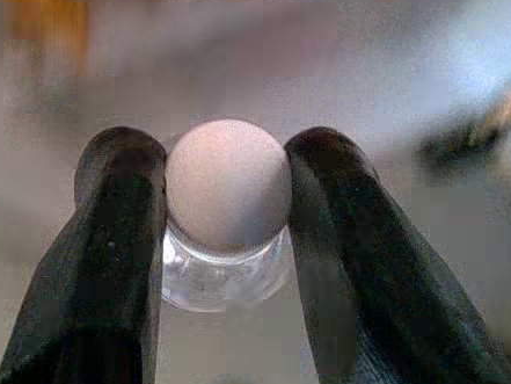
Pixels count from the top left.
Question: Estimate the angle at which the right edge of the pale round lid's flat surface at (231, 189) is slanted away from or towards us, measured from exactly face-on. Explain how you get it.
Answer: Normal (right, down, forward): (0.10, -0.34, -0.94)
Result: away from us by 3 degrees

